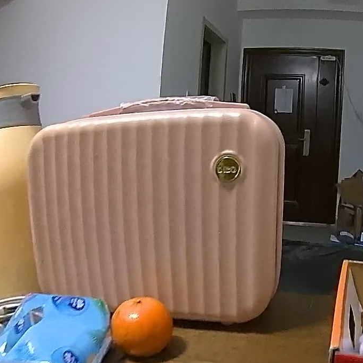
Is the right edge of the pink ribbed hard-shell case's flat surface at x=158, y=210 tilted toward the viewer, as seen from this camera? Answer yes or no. yes
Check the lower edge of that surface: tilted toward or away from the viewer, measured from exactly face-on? away
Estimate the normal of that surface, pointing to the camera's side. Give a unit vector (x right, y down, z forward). (-0.31, 0.09, -0.95)
